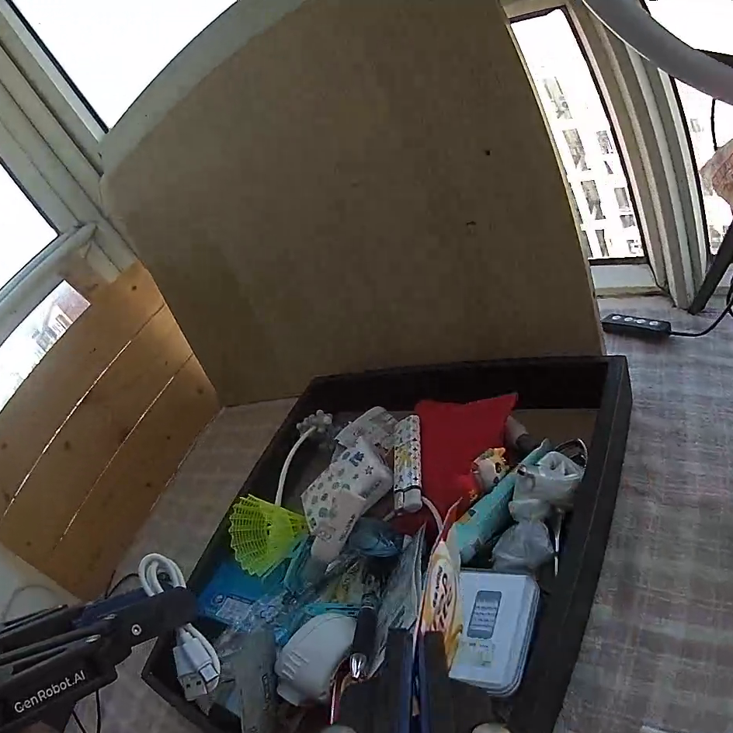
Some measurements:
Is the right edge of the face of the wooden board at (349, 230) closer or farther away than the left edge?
Closer.
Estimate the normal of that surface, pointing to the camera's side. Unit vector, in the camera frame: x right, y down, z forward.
(-0.52, 0.49, -0.70)
